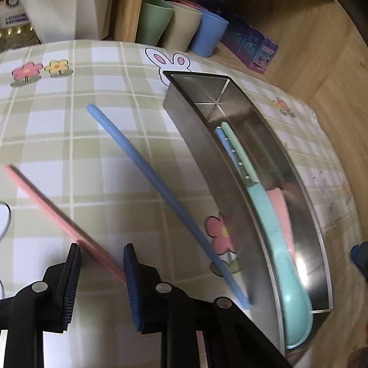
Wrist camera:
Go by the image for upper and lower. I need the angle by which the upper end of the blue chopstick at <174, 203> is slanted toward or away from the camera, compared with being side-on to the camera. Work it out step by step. Ends: upper <87, 105>; lower <247, 309>
Axis, lower to upper (right, down, forward): x=-0.64, y=-0.76, z=0.08
Result: 4° away
